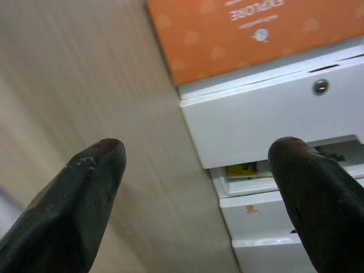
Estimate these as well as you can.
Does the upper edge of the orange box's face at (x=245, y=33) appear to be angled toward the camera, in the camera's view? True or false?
true
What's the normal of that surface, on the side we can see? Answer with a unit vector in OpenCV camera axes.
[-0.11, 0.57, -0.81]
